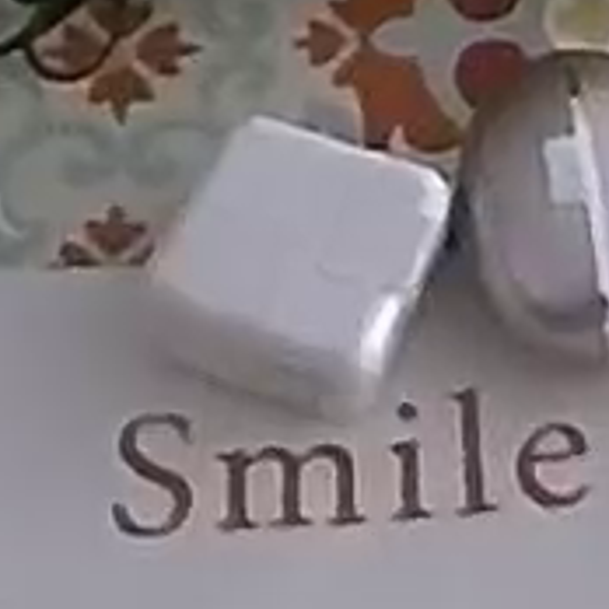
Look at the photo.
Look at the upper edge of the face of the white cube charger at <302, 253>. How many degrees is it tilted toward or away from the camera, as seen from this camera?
24 degrees away
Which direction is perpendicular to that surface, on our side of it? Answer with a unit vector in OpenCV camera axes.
[-0.01, -0.39, -0.92]
